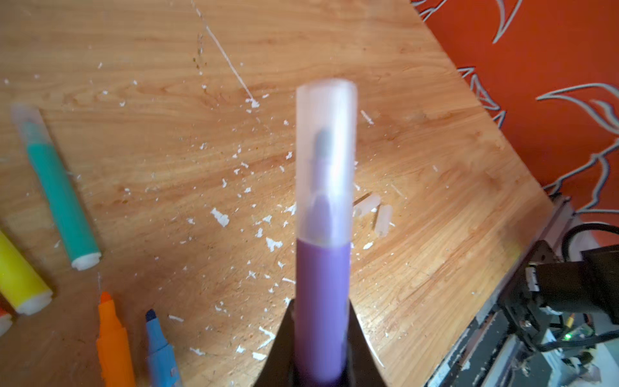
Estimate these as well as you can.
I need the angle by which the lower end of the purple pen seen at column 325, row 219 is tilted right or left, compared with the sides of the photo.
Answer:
3° left
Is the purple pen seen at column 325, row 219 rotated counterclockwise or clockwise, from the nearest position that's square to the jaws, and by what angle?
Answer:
3° clockwise
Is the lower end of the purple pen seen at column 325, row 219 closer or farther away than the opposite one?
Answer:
farther away
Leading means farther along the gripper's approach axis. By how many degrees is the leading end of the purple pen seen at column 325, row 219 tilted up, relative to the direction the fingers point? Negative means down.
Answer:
69
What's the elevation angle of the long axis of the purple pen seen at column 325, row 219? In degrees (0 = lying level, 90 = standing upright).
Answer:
29°
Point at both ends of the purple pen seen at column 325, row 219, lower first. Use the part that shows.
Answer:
column 317, row 386 and column 332, row 79
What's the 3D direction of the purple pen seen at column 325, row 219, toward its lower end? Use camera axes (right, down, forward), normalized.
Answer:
(-0.04, 0.99, 0.14)
